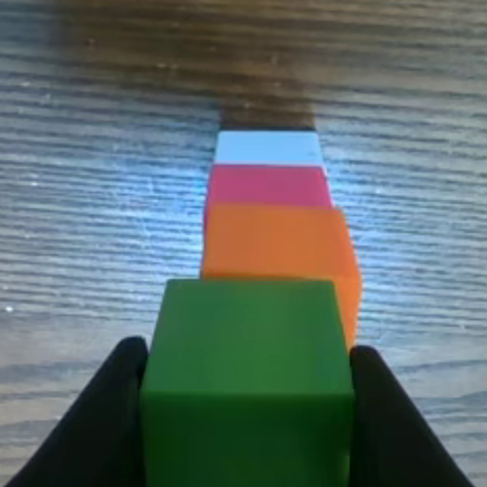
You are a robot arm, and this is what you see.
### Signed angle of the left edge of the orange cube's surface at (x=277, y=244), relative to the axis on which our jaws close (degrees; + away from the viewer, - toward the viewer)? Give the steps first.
Normal (right, down, forward): (0.01, -0.82, -0.57)
Line between the fingertips: (1.00, 0.03, -0.01)
Result: 1

